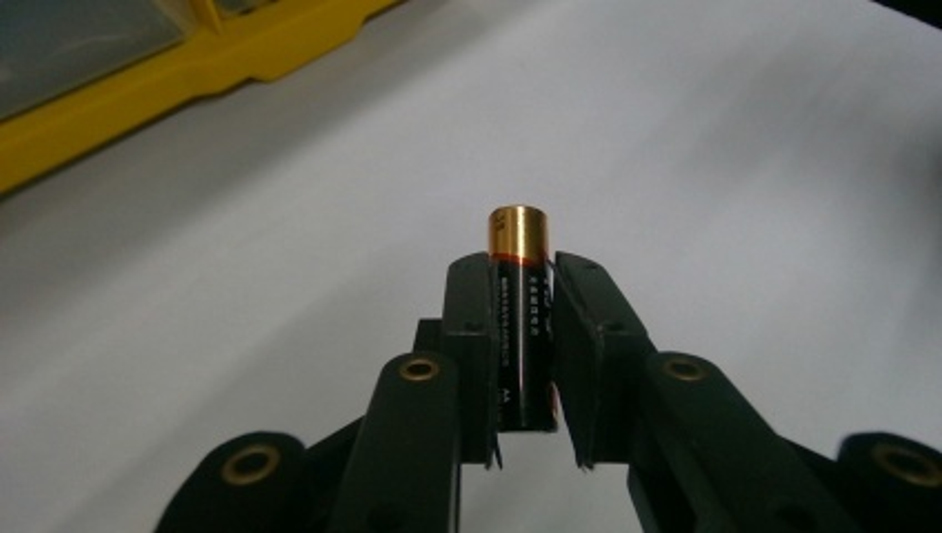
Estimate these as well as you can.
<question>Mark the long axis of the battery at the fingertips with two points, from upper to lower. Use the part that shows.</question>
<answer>(517,205) and (529,429)</answer>
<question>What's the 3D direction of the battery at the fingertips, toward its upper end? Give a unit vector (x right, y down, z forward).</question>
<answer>x=-0.02, y=-0.95, z=0.30</answer>
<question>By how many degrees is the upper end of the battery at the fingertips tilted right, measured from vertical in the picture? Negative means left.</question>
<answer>-3</answer>
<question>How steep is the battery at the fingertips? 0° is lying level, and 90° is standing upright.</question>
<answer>12 deg.</answer>
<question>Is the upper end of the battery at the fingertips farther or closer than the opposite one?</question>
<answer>Farther.</answer>
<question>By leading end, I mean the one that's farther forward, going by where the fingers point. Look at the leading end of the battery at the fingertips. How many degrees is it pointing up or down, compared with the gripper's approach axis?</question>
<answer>54 deg up.</answer>
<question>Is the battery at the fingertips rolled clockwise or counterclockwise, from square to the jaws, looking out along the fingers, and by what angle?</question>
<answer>2 deg counterclockwise.</answer>
